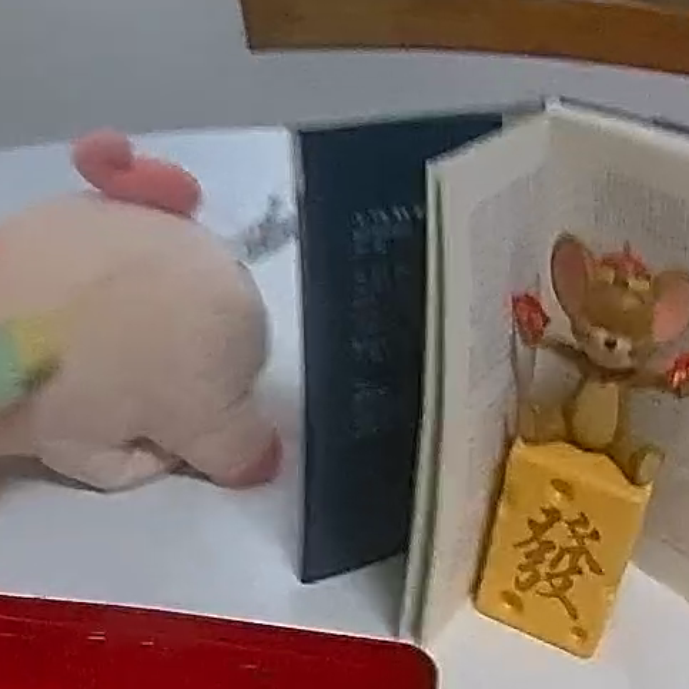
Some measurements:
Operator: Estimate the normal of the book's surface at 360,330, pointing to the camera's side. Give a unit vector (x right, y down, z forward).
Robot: [0.42, 0.41, -0.81]
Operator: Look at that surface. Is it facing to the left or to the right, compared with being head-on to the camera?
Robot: Right
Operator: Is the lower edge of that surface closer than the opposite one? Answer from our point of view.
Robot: No
